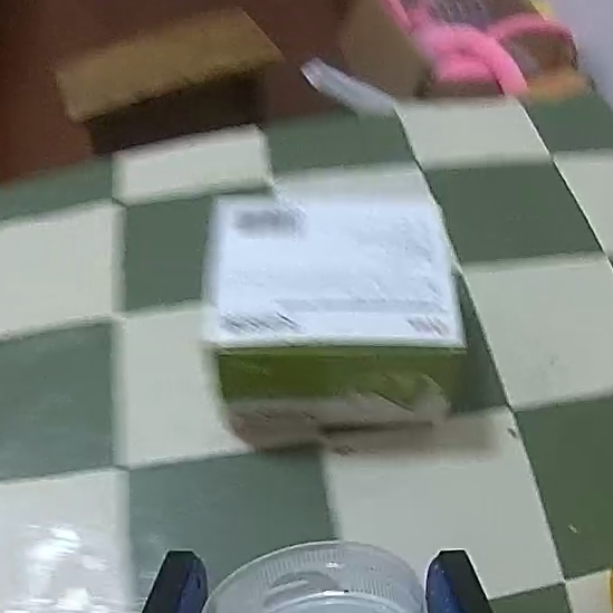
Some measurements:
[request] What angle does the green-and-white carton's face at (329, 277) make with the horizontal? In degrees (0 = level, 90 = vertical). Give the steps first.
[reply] Normal (right, down, forward): [0.00, -0.60, -0.80]
Up: [-0.01, -0.61, -0.80]
Result: 1°
